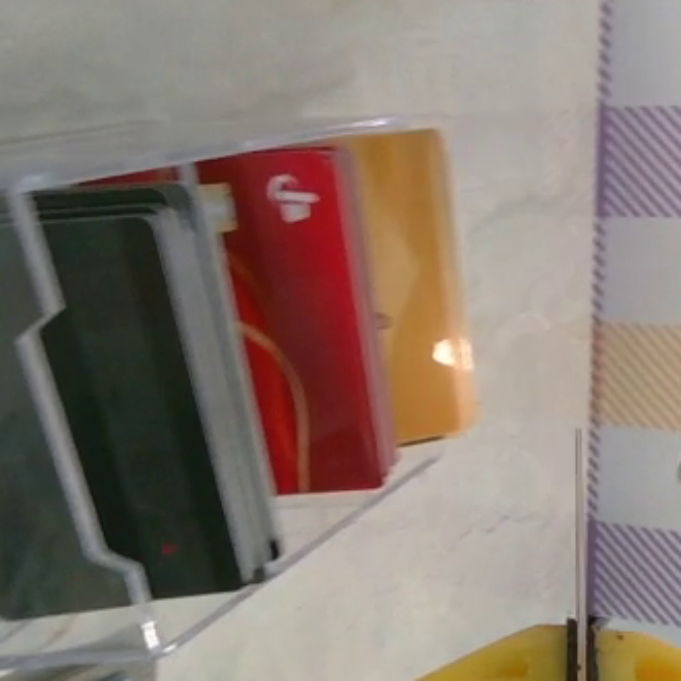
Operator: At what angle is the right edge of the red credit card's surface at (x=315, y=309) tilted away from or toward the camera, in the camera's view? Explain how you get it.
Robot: Normal (right, down, forward): (-0.09, 0.32, -0.94)
Result: 7 deg toward
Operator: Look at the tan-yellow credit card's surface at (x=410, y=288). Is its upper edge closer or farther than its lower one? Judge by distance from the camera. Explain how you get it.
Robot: Normal (right, down, forward): (0.11, 0.29, -0.95)
Result: closer
